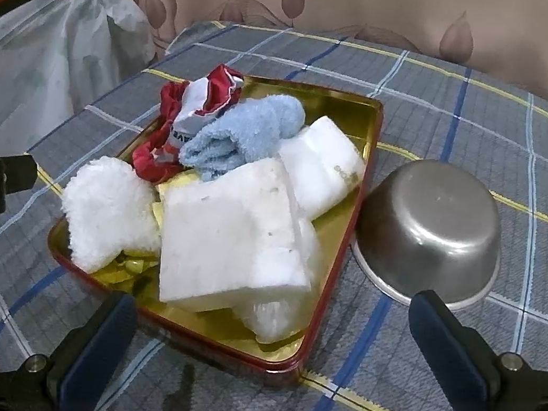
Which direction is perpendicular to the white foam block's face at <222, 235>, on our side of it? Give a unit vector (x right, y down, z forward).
[-0.28, -0.49, -0.82]

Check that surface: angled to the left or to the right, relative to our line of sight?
Left.

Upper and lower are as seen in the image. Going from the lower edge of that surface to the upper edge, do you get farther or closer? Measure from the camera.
Farther.

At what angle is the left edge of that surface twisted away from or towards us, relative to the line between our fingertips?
16 degrees away.

